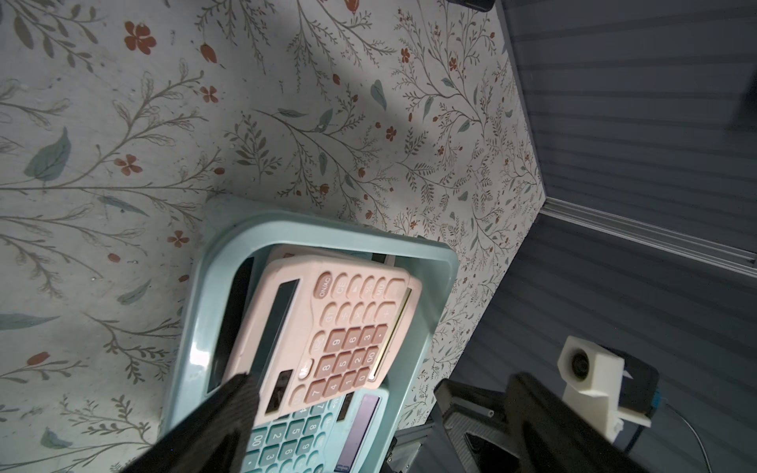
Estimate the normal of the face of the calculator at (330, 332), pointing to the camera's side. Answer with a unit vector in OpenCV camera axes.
x=0.64, y=0.34, z=-0.69
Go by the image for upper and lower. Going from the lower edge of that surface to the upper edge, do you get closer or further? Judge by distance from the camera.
Closer.
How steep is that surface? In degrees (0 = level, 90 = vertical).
1°.
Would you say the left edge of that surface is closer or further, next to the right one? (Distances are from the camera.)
Closer.
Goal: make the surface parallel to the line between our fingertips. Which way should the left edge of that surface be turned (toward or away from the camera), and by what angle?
Turn it away from the camera by 40°.
